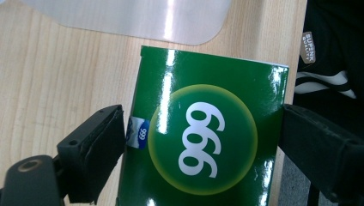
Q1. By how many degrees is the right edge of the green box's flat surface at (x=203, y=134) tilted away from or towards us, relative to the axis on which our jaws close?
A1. Towards us by 4 degrees

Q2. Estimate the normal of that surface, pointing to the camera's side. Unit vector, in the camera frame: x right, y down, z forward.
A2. [-0.07, -0.02, -1.00]

